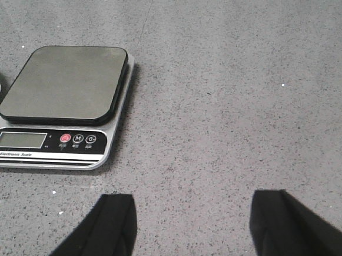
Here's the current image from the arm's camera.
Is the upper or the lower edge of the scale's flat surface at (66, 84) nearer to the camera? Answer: the lower edge
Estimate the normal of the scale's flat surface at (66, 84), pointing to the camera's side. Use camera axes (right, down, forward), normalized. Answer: (-0.06, -0.64, -0.76)
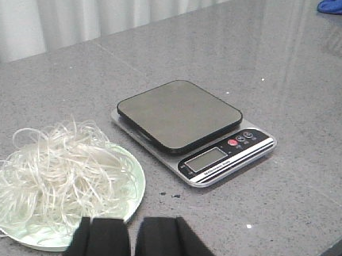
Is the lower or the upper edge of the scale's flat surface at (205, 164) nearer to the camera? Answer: the lower edge
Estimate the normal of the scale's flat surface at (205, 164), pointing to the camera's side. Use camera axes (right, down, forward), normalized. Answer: (0.10, -0.76, -0.64)
